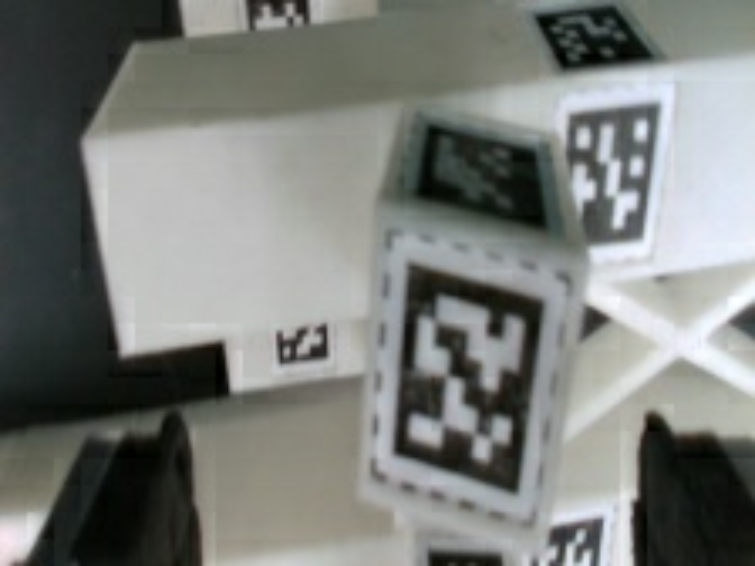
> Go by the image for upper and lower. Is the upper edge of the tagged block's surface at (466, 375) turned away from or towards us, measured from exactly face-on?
towards
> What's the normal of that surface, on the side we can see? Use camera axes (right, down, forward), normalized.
x=-0.20, y=0.44, z=-0.88
